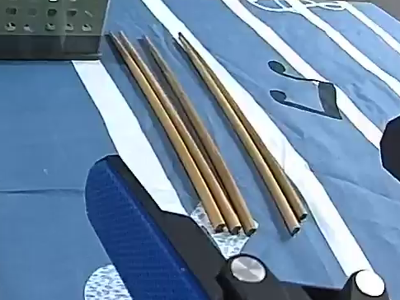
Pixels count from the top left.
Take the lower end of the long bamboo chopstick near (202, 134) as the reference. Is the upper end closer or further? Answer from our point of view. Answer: further
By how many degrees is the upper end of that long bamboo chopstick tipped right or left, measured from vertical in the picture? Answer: 29° left
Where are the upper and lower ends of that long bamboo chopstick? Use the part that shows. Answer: (144, 36) and (252, 234)
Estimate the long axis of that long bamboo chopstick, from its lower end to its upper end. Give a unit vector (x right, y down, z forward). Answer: [-0.36, -0.63, 0.68]
